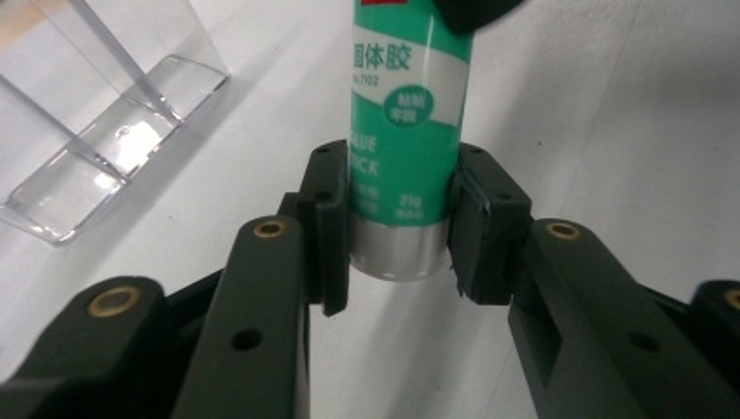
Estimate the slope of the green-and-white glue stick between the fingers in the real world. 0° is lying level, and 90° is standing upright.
49 degrees.
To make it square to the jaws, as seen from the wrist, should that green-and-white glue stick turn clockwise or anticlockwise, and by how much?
Turn it anticlockwise by 6 degrees.
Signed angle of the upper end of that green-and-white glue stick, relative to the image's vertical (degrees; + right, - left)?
8
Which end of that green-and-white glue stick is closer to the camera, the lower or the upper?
Upper.
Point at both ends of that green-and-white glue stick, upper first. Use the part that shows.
(426, 0) and (386, 278)
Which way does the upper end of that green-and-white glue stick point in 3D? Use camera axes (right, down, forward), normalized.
(0.11, -0.92, -0.37)
